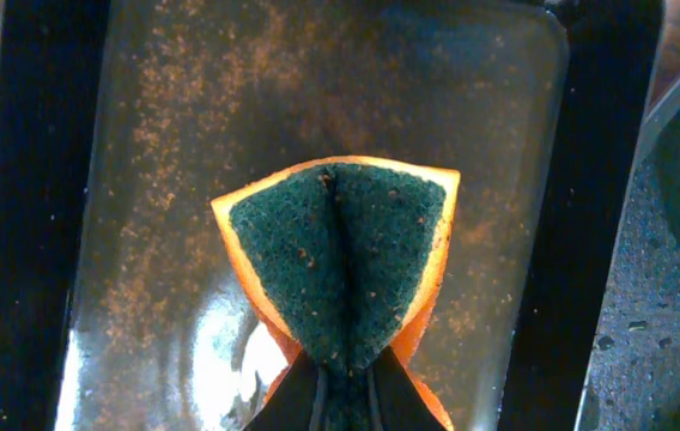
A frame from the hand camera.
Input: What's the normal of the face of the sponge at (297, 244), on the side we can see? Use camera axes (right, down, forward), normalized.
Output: x=-0.04, y=-0.31, z=-0.95
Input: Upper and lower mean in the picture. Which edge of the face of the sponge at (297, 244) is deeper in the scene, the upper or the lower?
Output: Upper.
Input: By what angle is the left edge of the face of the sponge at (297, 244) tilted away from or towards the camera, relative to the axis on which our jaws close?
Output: 2° away.
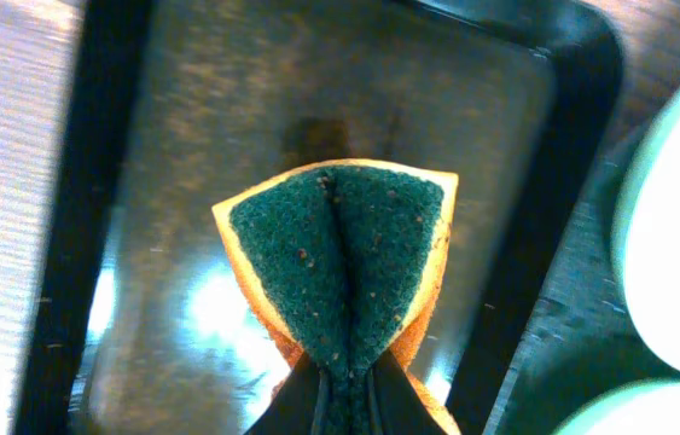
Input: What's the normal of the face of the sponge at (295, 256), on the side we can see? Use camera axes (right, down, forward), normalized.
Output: x=-0.05, y=-0.44, z=-0.90
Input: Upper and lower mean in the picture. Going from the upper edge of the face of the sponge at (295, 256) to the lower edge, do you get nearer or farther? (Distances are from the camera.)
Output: Nearer.
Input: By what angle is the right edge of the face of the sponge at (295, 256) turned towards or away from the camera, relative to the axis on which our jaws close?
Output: 3° towards.
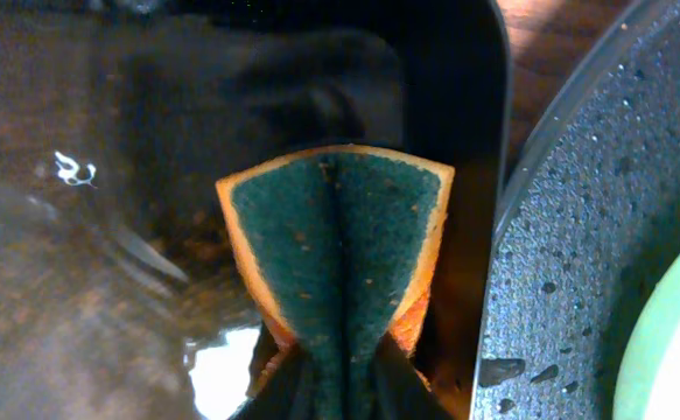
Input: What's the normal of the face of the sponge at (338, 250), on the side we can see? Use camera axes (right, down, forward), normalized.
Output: x=-0.03, y=-0.08, z=-1.00
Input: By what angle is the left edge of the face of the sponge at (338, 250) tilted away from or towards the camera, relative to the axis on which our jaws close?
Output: 1° away.
